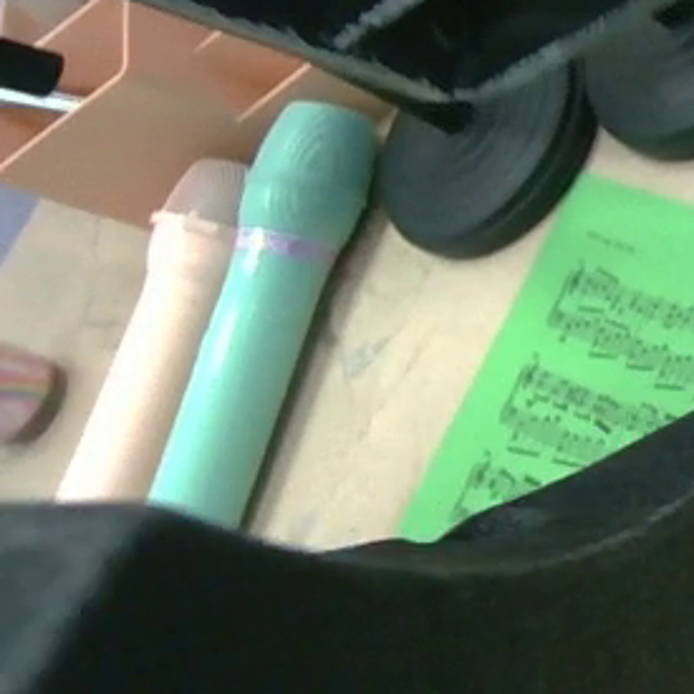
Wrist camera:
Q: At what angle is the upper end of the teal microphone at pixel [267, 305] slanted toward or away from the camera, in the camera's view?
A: Away by 2°.
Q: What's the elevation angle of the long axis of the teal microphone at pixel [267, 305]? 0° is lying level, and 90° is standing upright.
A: 4°.
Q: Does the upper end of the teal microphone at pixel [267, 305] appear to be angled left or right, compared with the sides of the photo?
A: Right.
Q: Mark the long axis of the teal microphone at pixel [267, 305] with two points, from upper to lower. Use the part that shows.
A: [339, 107] and [187, 522]
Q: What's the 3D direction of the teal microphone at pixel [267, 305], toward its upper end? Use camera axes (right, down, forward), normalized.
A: x=0.25, y=-0.97, z=0.02
